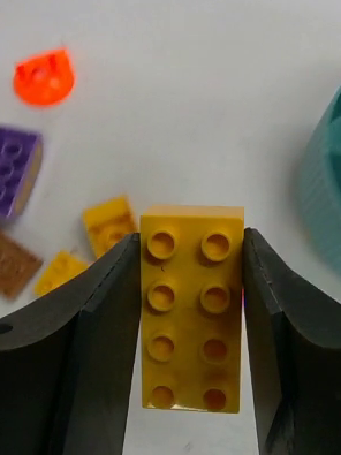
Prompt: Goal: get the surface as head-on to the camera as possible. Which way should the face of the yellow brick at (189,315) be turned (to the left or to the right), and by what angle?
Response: turn it right by 5°

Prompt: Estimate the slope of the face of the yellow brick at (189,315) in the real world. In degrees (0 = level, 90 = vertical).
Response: 25°

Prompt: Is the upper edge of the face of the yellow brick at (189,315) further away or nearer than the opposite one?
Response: nearer

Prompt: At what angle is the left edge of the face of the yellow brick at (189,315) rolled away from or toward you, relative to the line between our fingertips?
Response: away by 2°

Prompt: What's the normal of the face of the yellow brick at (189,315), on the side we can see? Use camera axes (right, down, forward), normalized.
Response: [-0.12, 0.16, -0.98]

